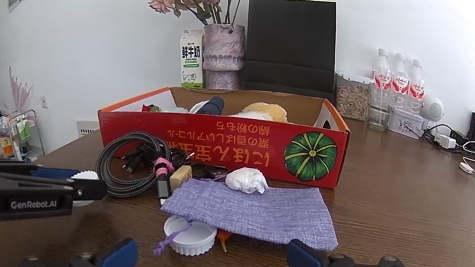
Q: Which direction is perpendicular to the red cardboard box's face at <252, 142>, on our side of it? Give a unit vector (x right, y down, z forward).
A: [-0.22, 0.34, -0.91]
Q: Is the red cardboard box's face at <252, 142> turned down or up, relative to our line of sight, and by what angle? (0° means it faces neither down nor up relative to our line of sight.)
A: down by 22°
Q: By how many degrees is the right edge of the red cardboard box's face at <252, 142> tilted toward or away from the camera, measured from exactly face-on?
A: toward the camera by 10°
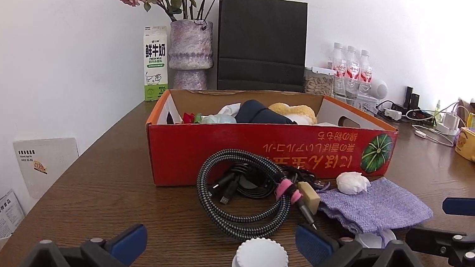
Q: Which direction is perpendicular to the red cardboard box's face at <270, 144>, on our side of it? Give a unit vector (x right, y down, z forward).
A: [0.18, 0.40, -0.90]
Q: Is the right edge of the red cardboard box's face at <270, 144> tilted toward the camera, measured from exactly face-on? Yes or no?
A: no
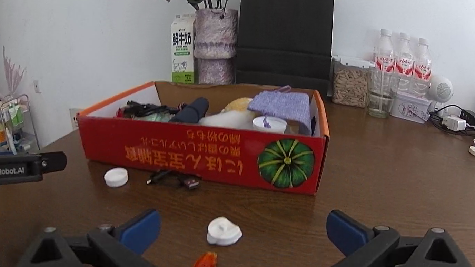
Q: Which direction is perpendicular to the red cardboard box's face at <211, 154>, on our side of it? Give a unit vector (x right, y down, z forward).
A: [-0.23, 0.42, -0.88]
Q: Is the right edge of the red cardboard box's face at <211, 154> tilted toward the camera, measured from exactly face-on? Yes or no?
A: yes
